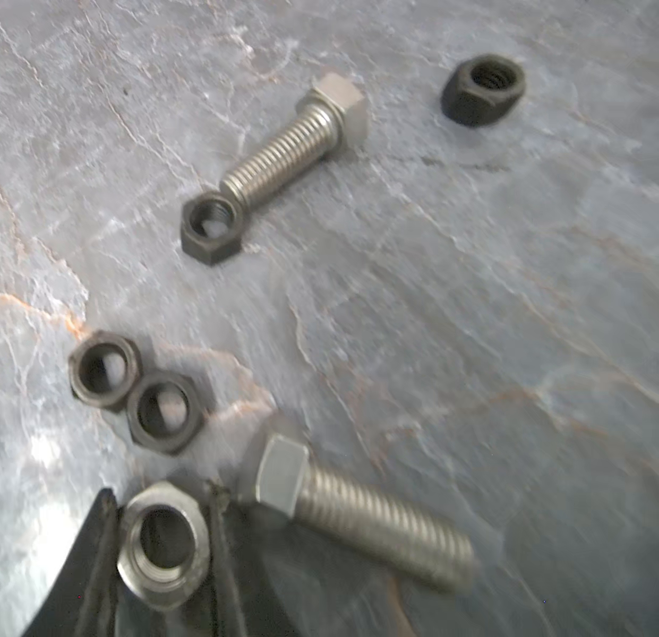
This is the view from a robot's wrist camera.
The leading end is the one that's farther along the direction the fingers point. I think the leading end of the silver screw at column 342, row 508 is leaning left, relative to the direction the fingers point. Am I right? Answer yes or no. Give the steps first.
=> Ends: left column 245, row 459; right column 475, row 573
Axis, right to left (right, down, forward): x=-0.87, y=-0.40, z=-0.30
Fingers: x=-0.38, y=-0.48, z=0.79
Result: Yes.
